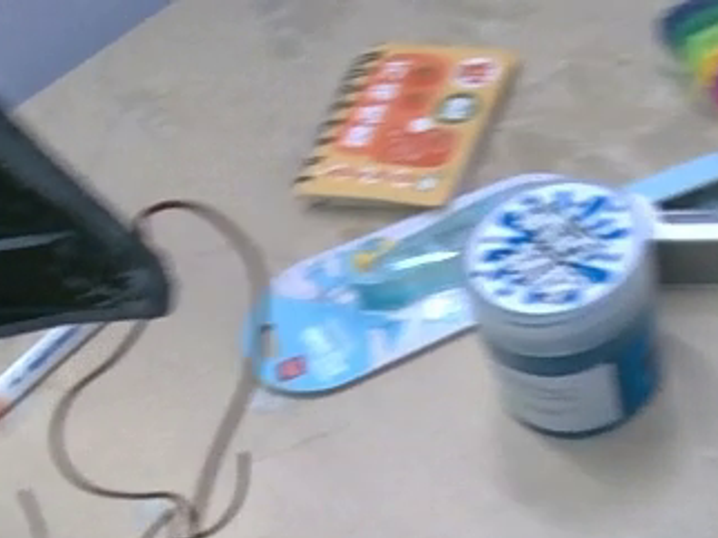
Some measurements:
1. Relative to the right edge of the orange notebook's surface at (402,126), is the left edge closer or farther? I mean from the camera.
farther
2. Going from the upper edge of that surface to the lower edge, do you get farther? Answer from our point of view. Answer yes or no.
no
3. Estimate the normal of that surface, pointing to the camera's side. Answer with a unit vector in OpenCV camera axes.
[-0.28, -0.67, -0.69]
